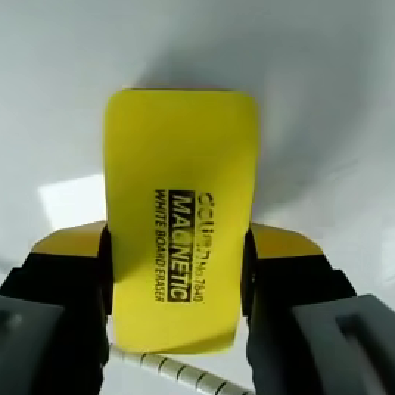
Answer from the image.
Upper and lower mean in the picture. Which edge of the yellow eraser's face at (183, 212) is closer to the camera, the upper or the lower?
upper

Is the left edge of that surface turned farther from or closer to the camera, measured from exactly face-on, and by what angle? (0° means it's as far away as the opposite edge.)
2 degrees closer

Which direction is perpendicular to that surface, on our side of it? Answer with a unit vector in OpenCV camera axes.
x=0.08, y=0.28, z=-0.96

